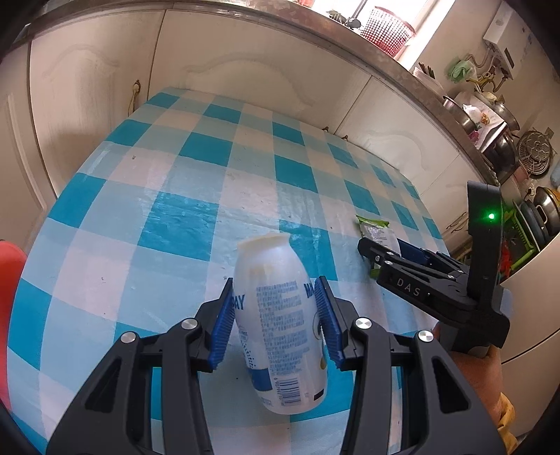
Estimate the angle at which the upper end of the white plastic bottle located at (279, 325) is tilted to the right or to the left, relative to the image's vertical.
12 deg left.
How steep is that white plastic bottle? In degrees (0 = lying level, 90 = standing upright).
10 deg.
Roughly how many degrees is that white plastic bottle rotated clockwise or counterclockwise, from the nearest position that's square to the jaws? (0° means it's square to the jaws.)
14 deg CCW.
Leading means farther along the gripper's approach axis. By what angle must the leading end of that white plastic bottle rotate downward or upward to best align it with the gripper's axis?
Turn it 51 deg down.
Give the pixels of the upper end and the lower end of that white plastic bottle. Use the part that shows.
(261, 234) and (298, 413)
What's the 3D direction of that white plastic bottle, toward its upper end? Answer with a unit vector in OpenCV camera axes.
[-0.20, -0.90, 0.39]
